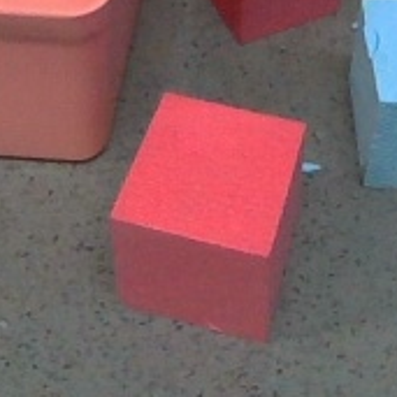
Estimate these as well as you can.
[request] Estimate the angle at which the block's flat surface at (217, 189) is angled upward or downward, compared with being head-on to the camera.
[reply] Upward by 35 degrees
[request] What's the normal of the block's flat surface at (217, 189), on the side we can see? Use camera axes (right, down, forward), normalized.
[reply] (-0.02, -0.56, -0.83)
